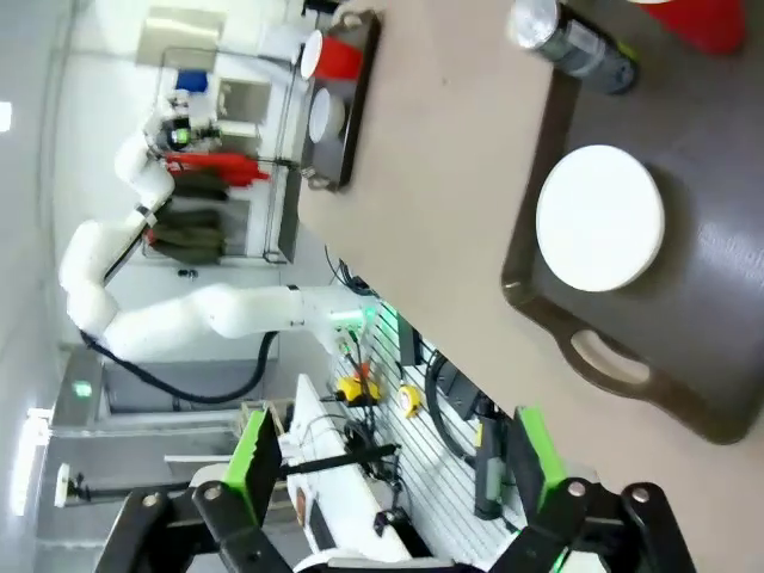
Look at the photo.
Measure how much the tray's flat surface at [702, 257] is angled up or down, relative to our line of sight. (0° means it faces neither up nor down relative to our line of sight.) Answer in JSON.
{"direction": "up", "degrees": 4}
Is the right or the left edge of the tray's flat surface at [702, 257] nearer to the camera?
the right edge
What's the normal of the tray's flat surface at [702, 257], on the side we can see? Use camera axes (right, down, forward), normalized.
[-0.89, -0.01, -0.46]
